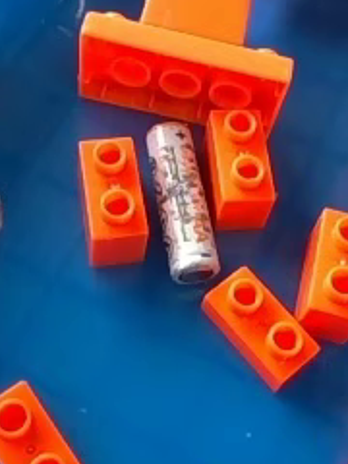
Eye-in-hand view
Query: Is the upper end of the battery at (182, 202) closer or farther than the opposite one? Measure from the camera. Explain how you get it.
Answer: Ends: upper (165, 122); lower (199, 282)
Axis, lower to upper (right, down, forward): (-0.18, -0.89, 0.42)
Result: farther
